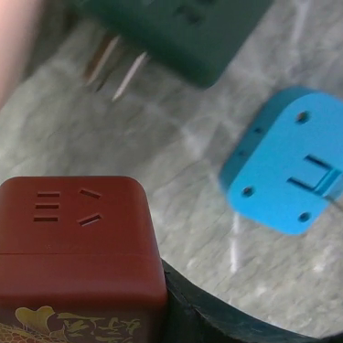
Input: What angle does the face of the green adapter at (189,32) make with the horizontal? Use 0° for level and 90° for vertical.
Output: 6°
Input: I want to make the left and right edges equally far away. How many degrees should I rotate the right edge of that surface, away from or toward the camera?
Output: turn it 22° toward the camera
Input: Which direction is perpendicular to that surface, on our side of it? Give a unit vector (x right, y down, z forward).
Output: (0.33, 0.37, -0.87)
